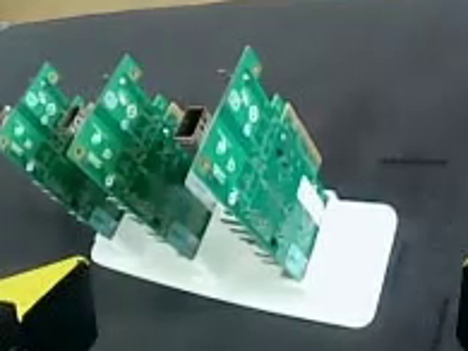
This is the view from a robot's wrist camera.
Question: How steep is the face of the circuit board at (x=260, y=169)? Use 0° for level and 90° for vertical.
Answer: 90 degrees.

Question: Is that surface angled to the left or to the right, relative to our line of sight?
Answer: To the right.

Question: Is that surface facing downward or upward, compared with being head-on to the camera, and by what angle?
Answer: Downward by 7 degrees.

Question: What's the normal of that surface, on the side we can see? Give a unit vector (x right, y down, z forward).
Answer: [0.82, 0.07, -0.57]

